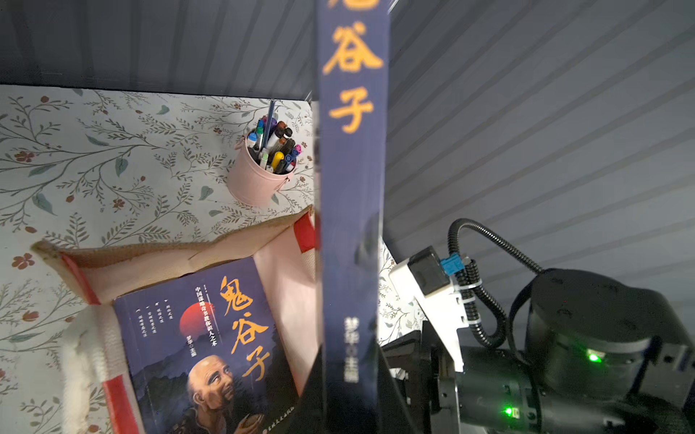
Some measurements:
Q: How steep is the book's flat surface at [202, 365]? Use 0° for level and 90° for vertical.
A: 10 degrees
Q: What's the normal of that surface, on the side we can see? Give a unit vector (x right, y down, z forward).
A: x=0.55, y=-0.29, z=-0.78
